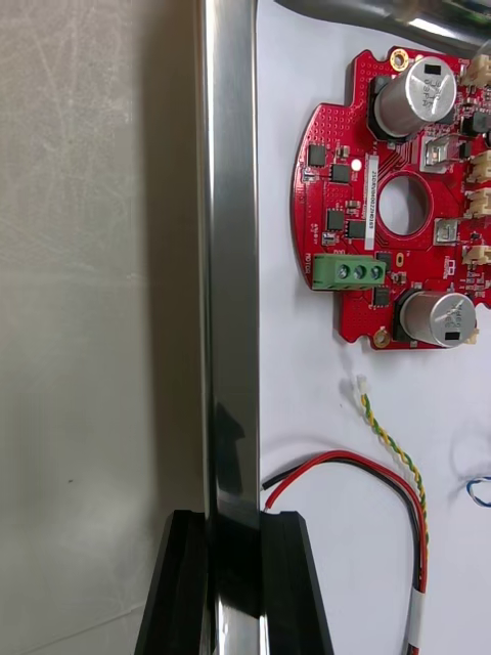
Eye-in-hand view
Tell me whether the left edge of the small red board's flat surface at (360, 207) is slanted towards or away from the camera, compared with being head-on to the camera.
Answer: towards
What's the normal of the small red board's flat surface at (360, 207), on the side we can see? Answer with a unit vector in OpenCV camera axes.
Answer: (0.30, 0.13, -0.95)
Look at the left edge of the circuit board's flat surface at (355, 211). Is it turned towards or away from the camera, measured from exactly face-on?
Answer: towards
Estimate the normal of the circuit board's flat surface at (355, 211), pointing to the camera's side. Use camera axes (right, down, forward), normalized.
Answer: (0.30, 0.13, -0.94)
